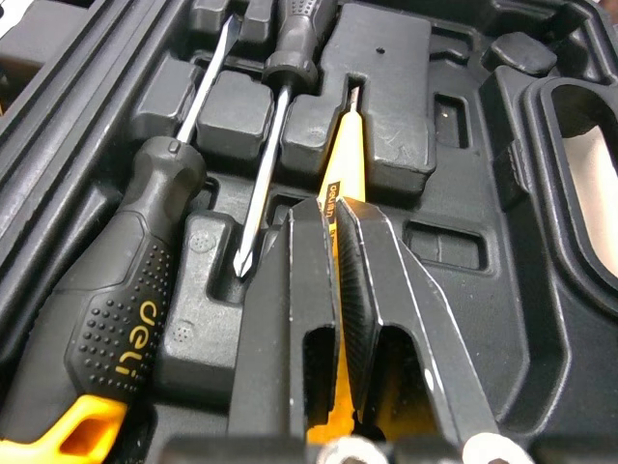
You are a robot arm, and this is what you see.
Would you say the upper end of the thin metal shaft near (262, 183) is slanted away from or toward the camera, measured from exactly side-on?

away

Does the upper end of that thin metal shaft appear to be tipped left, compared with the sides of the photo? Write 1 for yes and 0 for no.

0

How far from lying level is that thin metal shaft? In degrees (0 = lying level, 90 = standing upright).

3°

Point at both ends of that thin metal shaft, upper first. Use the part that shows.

(287, 86) and (239, 277)

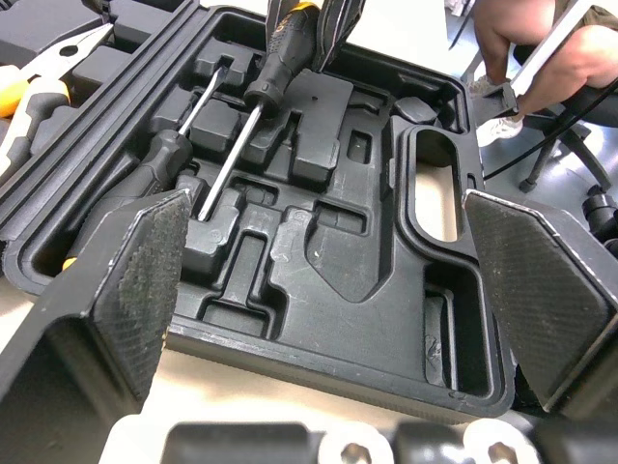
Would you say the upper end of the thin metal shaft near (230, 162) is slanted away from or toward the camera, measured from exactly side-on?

away

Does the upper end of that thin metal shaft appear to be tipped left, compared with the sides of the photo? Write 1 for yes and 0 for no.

0

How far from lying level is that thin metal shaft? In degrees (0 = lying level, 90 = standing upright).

17°

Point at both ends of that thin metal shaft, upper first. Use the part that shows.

(261, 104) and (200, 220)

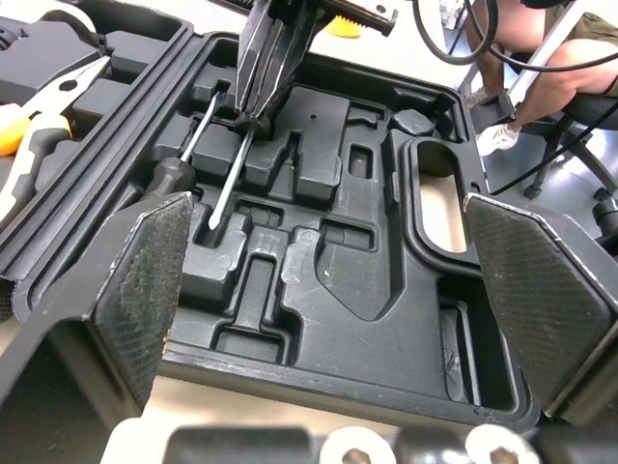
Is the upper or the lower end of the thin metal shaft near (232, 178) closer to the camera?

lower

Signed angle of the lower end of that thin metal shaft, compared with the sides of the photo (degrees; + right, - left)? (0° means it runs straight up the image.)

-22

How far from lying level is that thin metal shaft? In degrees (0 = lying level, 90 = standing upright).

3°

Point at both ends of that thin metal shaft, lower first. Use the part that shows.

(211, 229) and (253, 126)

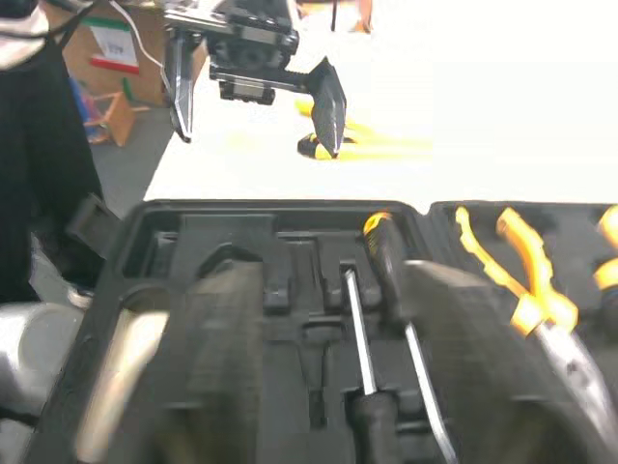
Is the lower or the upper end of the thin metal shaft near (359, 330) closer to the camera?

lower

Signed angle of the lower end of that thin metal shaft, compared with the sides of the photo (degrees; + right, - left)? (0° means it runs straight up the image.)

10

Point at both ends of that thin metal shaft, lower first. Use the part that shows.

(371, 394) and (349, 270)

